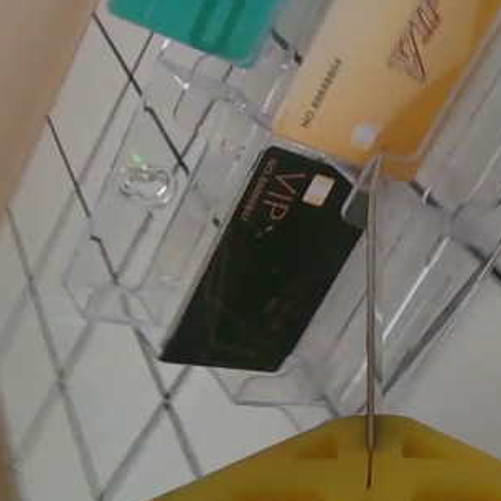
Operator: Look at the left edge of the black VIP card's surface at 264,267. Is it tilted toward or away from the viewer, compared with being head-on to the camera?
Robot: Toward
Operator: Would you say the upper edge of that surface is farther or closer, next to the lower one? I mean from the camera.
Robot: Closer
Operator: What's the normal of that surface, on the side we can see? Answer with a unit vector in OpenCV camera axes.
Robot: (0.19, 0.55, -0.81)
